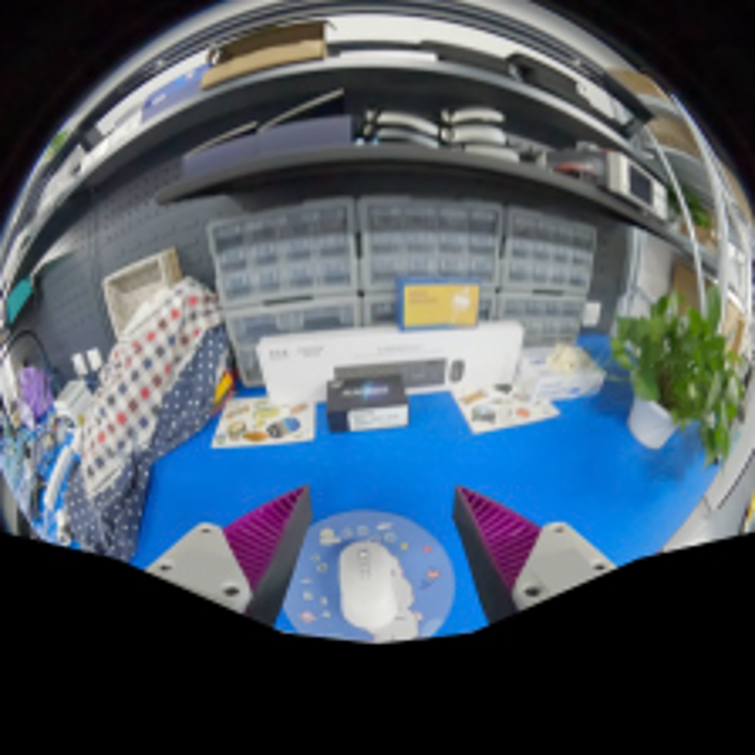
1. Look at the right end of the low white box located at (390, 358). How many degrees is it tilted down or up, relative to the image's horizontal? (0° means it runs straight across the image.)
2° up
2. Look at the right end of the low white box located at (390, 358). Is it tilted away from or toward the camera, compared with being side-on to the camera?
Away from the camera
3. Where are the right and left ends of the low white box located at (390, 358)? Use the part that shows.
(523, 356) and (258, 363)
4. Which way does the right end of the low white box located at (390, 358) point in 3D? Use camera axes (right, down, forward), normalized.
[1.00, -0.03, 0.08]
